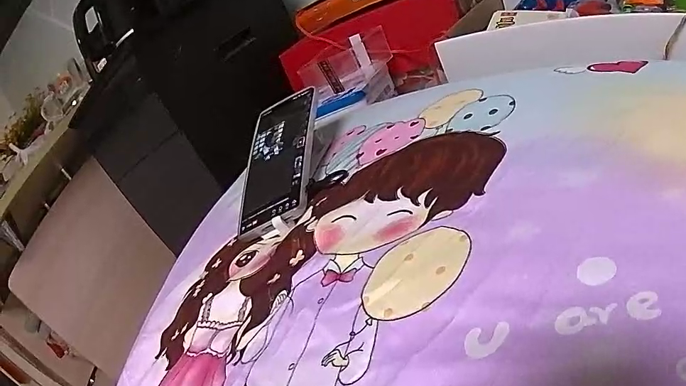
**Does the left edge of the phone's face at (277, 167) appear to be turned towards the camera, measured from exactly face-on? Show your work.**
Normal (right, down, forward): (-0.51, -0.51, -0.70)
Result: no

